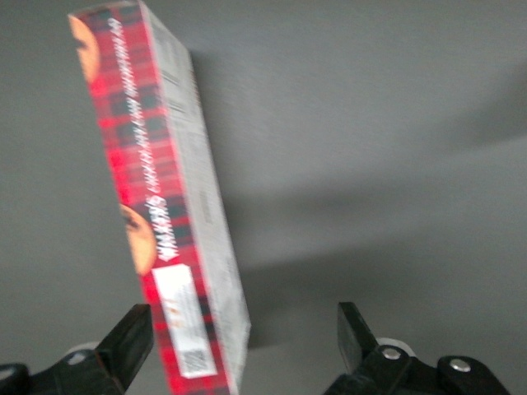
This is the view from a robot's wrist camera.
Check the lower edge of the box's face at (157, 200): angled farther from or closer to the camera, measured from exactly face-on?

farther

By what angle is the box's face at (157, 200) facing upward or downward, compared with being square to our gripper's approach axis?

up by 2 degrees

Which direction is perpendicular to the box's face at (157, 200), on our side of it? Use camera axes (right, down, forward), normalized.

x=-0.05, y=0.12, z=-0.99

